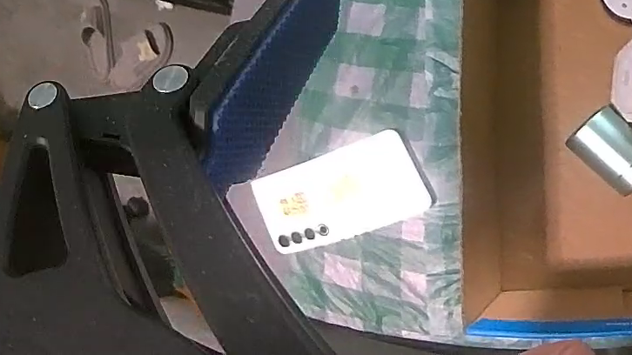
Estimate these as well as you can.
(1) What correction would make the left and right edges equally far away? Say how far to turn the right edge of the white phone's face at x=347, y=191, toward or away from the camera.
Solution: turn it away from the camera by 25 degrees
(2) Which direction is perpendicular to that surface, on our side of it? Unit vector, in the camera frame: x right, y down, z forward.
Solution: (-0.48, 0.01, -0.88)
